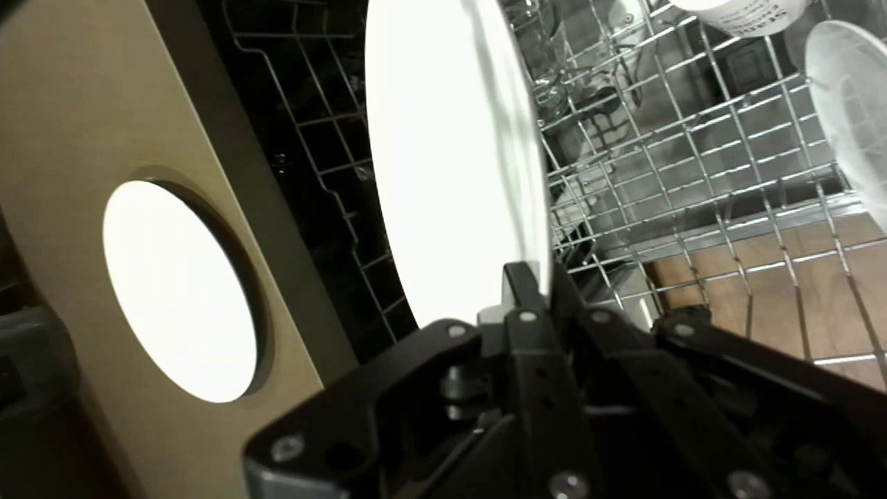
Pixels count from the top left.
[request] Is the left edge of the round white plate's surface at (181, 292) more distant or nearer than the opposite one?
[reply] More distant.
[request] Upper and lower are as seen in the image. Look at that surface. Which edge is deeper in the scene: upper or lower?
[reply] Lower.
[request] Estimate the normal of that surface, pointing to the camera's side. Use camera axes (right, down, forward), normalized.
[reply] (-0.55, 0.34, -0.76)
